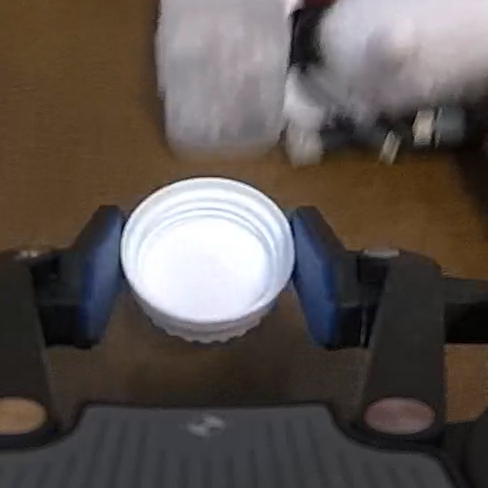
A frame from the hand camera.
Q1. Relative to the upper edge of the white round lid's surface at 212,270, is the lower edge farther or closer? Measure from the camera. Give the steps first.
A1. Normal (right, down, forward): [0.09, -0.43, -0.90]
Result: Closer

